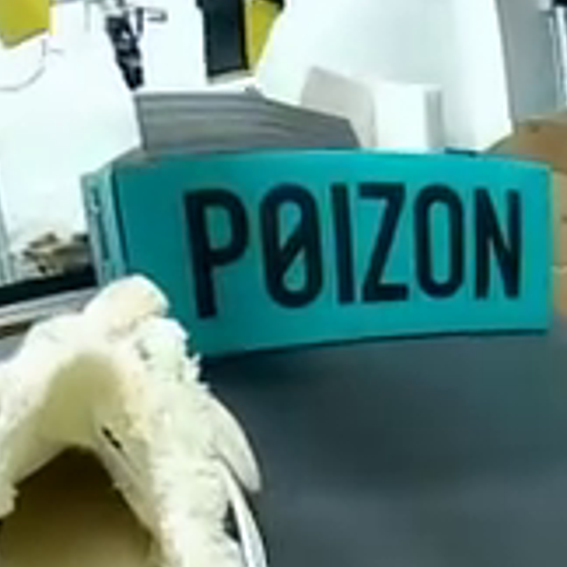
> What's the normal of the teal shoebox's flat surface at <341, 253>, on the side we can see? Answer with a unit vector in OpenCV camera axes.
(0.35, 0.13, -0.93)
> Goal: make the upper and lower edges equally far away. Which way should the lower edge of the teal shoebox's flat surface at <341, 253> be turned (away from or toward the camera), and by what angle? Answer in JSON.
{"turn": "toward", "degrees": 6}
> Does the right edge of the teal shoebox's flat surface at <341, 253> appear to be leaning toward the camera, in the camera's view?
No
